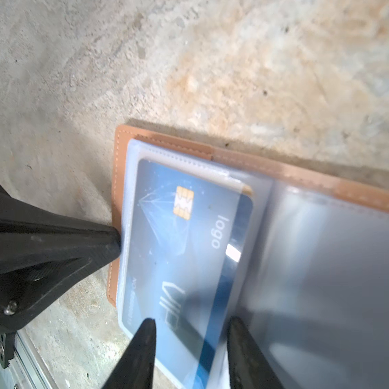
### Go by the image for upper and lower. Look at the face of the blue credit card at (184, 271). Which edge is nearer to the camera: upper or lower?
The upper edge.

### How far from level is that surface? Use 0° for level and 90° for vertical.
2 degrees.

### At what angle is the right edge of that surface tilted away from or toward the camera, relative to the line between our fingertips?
Toward the camera by 38 degrees.

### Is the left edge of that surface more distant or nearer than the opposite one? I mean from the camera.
More distant.

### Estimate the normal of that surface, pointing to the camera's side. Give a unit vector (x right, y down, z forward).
(-0.58, 0.10, -0.81)

